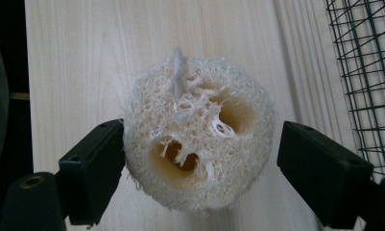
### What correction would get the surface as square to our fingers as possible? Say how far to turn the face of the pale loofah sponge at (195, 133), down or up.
turn it down by 13 degrees

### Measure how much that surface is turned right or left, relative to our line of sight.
right by 4 degrees

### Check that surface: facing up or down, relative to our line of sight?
down

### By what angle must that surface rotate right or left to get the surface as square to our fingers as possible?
0 degrees

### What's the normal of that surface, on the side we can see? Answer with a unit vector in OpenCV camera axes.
(0.06, 0.09, -0.99)

